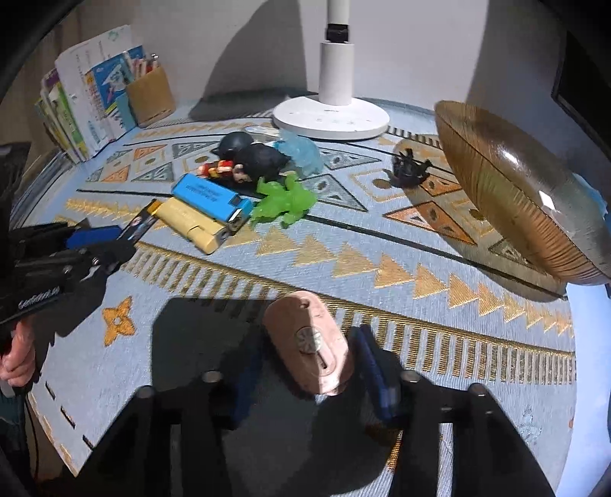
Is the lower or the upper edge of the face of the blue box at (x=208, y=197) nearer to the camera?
the lower edge
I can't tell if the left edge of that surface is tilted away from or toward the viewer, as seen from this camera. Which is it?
away from the viewer
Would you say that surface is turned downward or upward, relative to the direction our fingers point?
upward
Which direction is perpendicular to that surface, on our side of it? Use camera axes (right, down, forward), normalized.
(-0.07, -0.51, -0.86)
